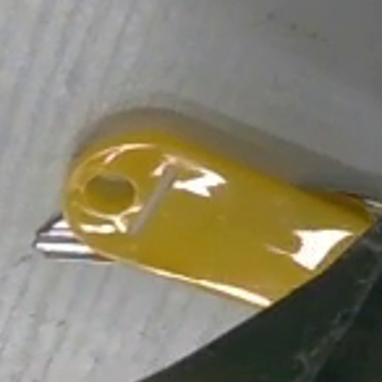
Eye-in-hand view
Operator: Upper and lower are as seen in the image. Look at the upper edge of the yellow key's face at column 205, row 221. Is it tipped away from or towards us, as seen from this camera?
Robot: towards us
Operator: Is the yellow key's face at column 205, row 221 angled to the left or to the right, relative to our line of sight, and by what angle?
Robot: 3 degrees to the left
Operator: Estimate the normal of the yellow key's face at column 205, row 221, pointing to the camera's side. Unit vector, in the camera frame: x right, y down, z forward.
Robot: [-0.05, 0.52, -0.85]
